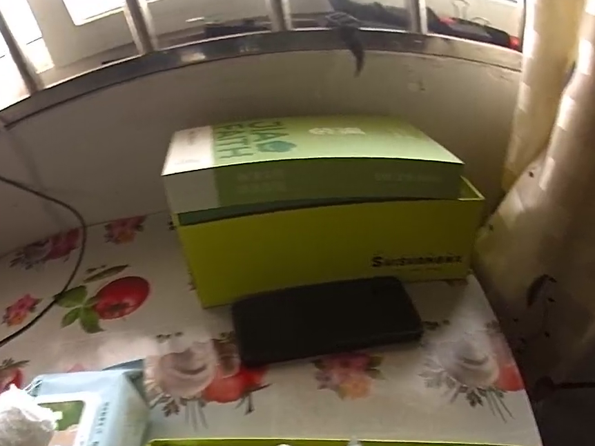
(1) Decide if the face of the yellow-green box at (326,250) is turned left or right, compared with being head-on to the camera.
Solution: Right.
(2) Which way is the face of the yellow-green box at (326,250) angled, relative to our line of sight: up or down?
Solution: Down.
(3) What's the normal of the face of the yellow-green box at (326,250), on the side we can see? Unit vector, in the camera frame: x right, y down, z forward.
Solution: x=0.17, y=0.53, z=-0.83
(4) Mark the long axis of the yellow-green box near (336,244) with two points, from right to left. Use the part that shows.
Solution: (488,236) and (185,270)
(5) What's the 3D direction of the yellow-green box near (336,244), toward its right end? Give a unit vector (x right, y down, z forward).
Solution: x=0.98, y=-0.16, z=0.10
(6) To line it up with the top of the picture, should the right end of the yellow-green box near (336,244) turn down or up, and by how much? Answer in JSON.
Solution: {"turn": "down", "degrees": 6}
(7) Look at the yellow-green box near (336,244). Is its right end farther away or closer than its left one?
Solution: Farther away.
